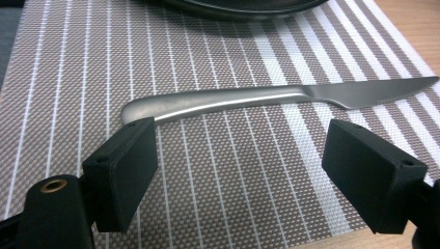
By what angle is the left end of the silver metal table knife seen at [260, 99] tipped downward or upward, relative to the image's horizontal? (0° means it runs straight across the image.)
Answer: downward by 4°
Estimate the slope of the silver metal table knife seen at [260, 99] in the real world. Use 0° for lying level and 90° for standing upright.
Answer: 0°
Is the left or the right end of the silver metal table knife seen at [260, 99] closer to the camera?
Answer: the left end
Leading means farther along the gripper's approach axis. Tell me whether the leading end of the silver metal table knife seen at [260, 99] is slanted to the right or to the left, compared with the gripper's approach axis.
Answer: to the right
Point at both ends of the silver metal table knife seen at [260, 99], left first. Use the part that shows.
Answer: [120, 108] and [439, 87]
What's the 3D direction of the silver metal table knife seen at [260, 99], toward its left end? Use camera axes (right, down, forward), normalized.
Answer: [-0.97, 0.09, -0.24]
